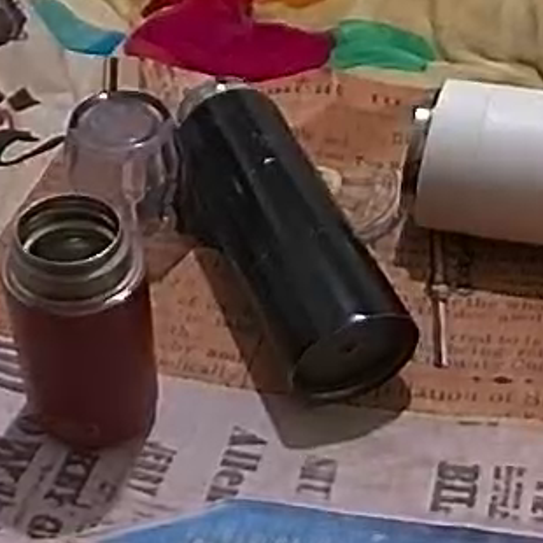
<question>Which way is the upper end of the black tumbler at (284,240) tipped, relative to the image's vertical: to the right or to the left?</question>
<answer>To the left</answer>
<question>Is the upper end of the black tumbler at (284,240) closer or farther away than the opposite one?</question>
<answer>Farther away</answer>
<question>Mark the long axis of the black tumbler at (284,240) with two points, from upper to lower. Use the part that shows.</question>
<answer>(197,90) and (373,386)</answer>
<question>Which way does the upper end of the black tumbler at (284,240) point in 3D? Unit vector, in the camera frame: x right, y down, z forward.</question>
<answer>[-0.36, -0.68, 0.64]</answer>
